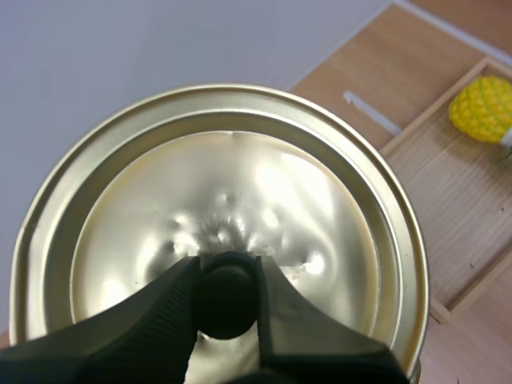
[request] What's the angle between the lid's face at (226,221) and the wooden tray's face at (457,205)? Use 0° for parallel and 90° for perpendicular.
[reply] 16°
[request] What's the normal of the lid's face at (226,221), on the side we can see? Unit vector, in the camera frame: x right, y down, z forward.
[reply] [-0.01, -0.12, -0.99]
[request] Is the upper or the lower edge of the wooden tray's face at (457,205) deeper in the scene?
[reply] upper
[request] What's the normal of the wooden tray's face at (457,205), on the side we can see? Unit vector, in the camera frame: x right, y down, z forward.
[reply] [-0.17, -0.33, -0.93]
